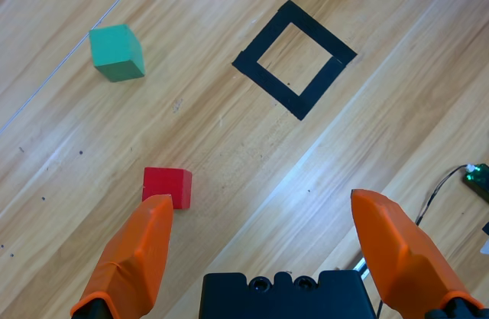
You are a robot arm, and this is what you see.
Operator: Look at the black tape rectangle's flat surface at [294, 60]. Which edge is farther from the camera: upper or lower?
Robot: upper
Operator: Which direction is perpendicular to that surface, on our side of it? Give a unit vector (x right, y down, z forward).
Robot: [-0.02, -0.15, -0.99]
